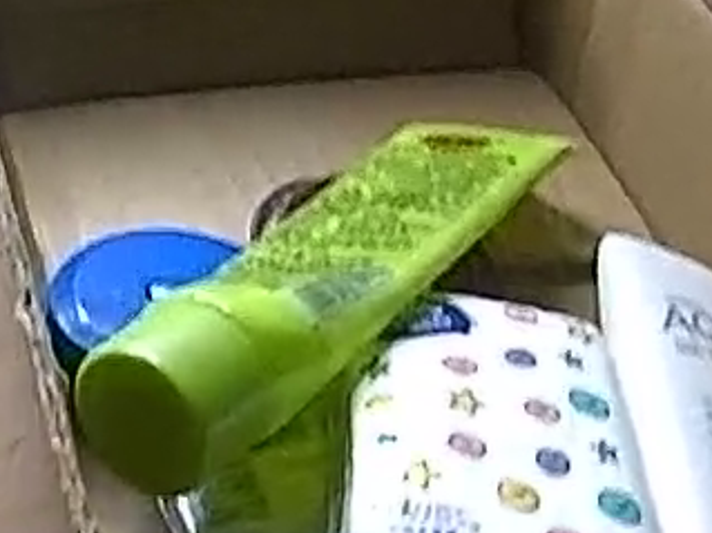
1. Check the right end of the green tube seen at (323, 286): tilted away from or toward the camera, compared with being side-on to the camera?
away
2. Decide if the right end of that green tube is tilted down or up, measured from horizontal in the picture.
up
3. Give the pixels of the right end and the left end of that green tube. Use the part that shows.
(539, 106) and (98, 464)
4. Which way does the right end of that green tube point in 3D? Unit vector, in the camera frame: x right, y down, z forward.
[0.48, -0.38, 0.79]
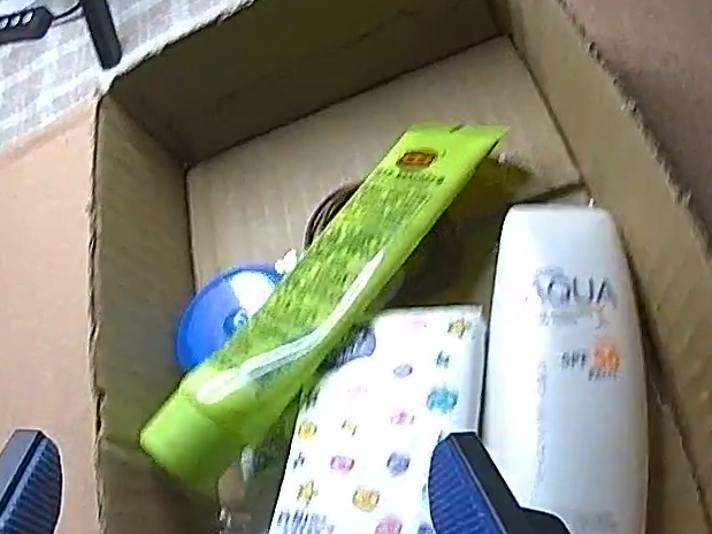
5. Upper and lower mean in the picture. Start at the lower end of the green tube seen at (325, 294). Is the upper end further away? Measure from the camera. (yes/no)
yes
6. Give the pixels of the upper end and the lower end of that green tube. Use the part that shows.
(474, 107) and (170, 477)
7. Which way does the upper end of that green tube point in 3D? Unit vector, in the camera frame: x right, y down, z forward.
[0.59, -0.73, 0.36]
